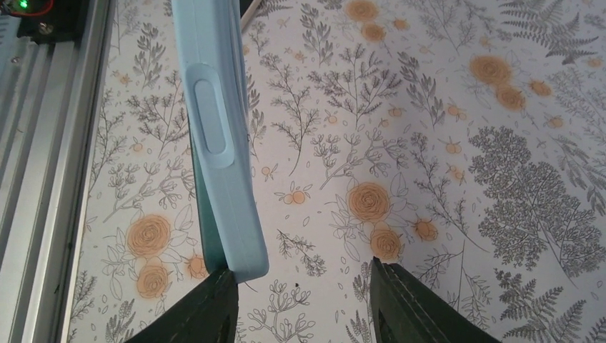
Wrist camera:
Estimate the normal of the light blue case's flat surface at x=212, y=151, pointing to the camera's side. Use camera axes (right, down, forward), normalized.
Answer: [0.22, 0.17, -0.96]
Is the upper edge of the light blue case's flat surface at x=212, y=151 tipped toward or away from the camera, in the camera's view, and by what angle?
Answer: 7° toward
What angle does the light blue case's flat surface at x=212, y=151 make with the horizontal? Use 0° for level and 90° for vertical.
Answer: 37°
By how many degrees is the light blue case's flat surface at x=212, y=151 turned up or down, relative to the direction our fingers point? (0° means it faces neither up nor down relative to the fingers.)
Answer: 14° up
